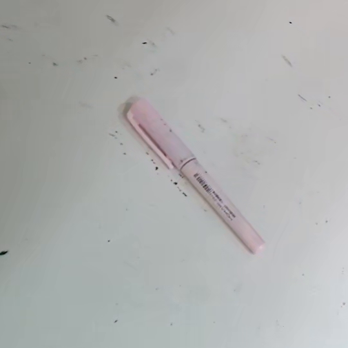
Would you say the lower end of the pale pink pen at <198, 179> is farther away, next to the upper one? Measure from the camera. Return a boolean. false
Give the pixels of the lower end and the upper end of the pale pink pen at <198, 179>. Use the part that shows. <261, 248> and <129, 103>
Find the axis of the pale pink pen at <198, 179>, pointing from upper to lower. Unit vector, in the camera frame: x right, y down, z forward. x=0.61, y=0.73, z=-0.31
